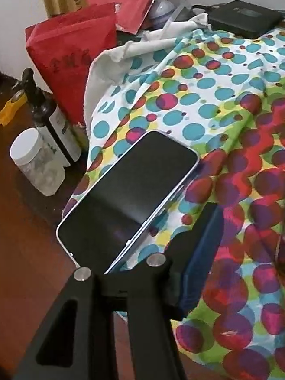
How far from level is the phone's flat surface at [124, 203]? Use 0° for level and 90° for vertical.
1 deg
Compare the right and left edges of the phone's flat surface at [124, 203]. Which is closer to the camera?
right
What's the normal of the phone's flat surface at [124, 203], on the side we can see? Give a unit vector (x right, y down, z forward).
(-0.35, -0.51, -0.79)
